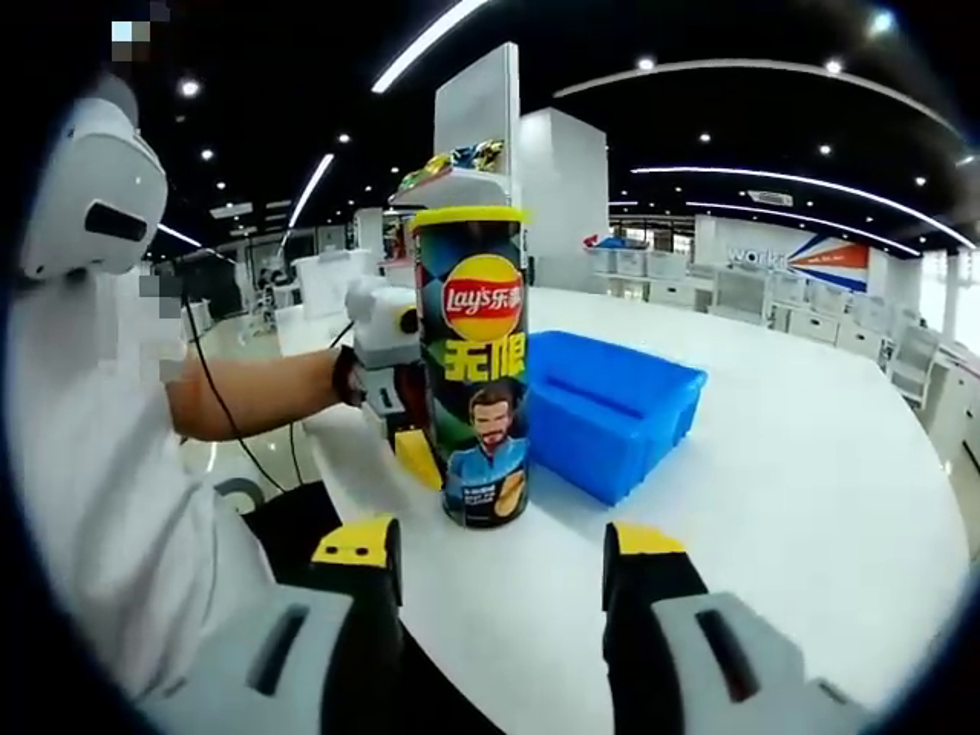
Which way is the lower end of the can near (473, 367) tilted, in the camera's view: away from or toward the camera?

away

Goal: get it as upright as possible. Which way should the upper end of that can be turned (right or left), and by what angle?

turn it right by 2 deg

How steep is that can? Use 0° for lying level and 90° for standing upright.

88 deg

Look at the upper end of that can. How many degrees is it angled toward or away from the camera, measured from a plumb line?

toward by 1 deg

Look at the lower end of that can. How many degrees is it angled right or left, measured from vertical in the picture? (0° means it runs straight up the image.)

right by 5 deg

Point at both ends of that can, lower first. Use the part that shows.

(491, 527) and (461, 207)

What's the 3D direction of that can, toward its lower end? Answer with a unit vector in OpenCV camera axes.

(0.07, 0.93, 0.37)

